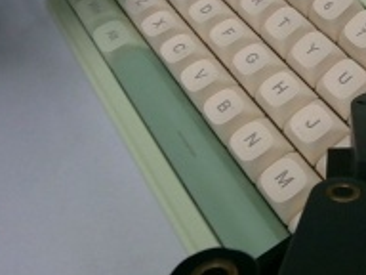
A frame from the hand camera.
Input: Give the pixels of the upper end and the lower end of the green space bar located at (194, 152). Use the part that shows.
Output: (121, 46) and (263, 253)
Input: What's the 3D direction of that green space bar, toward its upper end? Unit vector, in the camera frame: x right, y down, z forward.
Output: [-0.43, -0.65, 0.62]
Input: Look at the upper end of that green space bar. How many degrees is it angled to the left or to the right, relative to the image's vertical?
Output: left by 34 degrees
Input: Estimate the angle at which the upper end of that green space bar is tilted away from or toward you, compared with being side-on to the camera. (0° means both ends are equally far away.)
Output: away by 40 degrees
